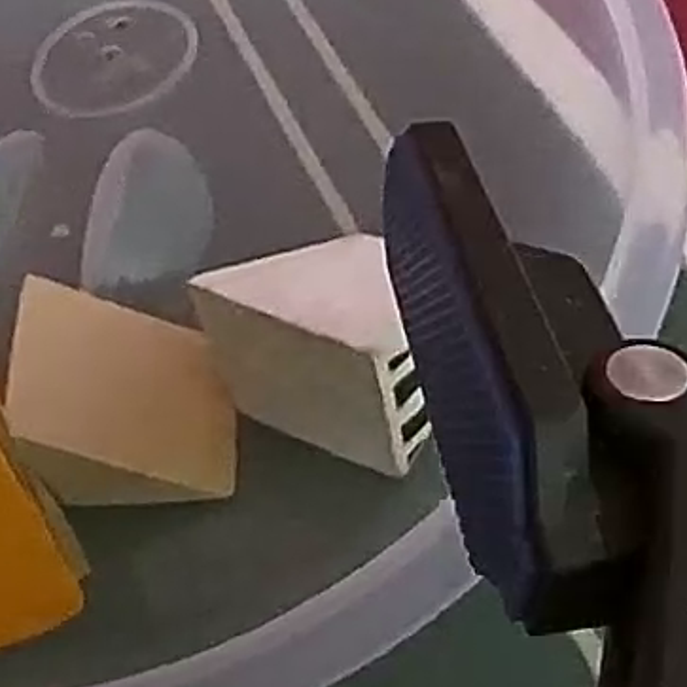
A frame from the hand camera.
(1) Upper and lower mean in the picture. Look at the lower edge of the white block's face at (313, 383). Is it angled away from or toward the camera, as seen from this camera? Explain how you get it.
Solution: Normal (right, down, forward): x=-0.47, y=0.68, z=-0.56
Result: Away
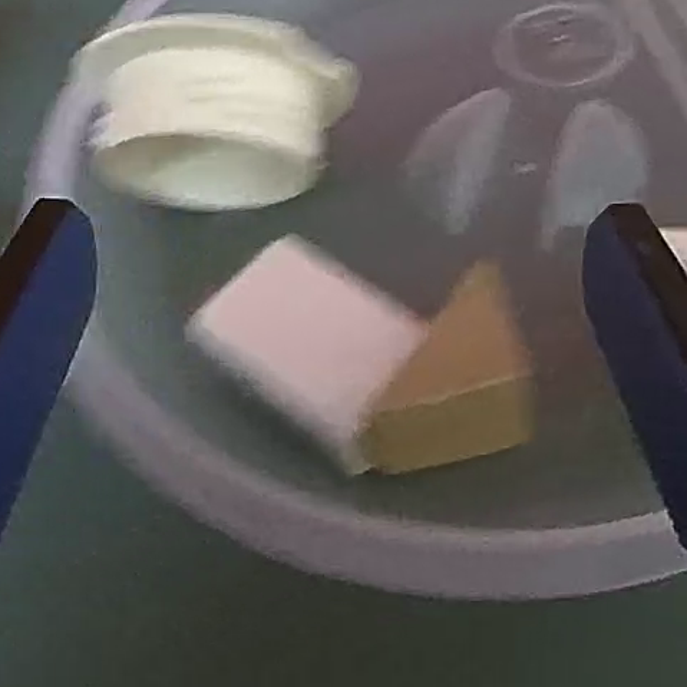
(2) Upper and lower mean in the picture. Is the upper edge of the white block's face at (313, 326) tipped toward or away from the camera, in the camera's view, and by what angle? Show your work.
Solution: Normal (right, down, forward): x=-0.19, y=-0.47, z=-0.86
Result: Away by 30 degrees
